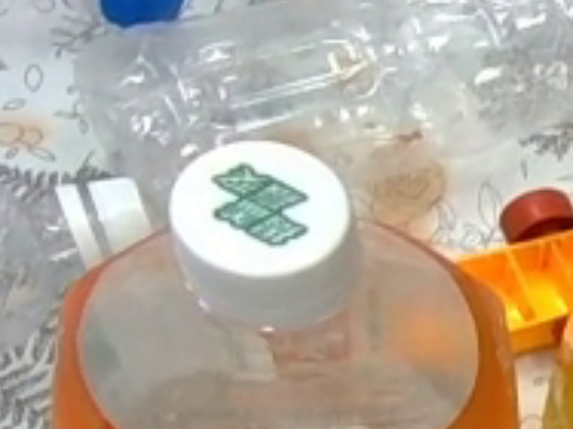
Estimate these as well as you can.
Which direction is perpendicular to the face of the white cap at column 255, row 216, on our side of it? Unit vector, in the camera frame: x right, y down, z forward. [-0.08, -0.54, -0.83]
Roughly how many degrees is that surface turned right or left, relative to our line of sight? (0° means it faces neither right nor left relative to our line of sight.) Left by 7°
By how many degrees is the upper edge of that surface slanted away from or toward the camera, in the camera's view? Away from the camera by 33°
